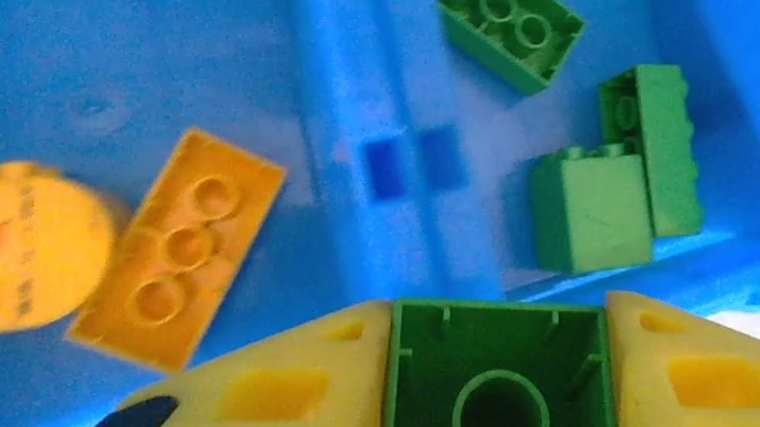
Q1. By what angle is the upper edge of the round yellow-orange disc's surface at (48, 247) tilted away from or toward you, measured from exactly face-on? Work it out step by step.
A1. Normal (right, down, forward): (0.14, -0.03, -0.99)
Result: 0 degrees.

